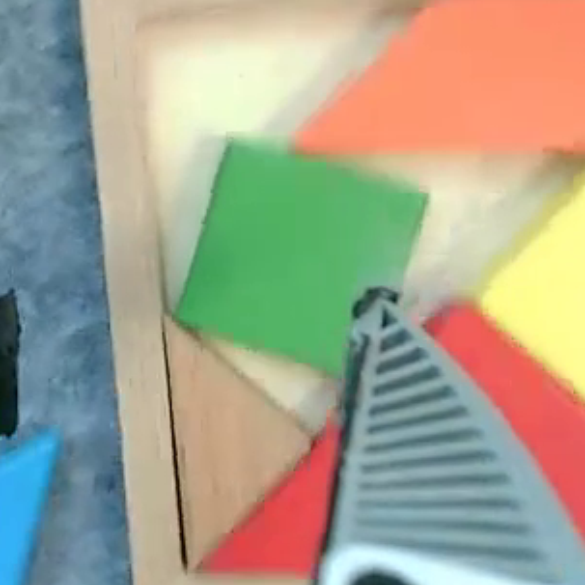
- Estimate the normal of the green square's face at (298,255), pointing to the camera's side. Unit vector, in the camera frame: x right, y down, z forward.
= [0.08, 0.16, -0.98]
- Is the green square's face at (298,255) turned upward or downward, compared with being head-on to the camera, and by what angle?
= Downward by 7 degrees
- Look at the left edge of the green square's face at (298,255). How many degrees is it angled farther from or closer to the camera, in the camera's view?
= Closer to the camera by 5 degrees
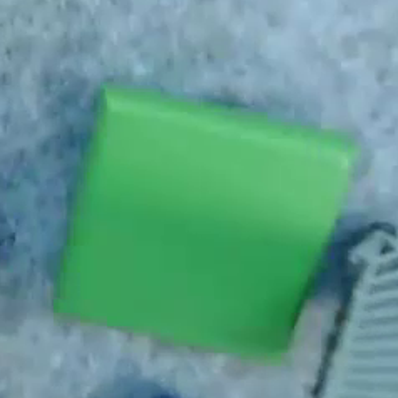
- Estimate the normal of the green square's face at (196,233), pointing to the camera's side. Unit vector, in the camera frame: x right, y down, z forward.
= [0.13, 0.43, -0.89]
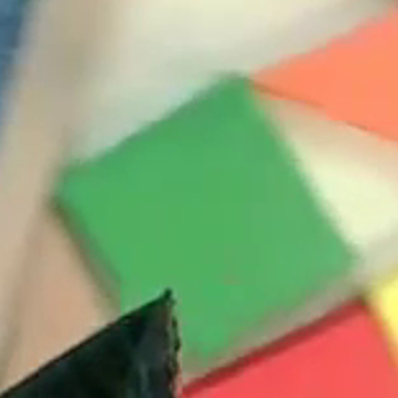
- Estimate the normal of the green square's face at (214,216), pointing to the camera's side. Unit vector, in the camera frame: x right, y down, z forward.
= [0.01, 0.15, -0.99]
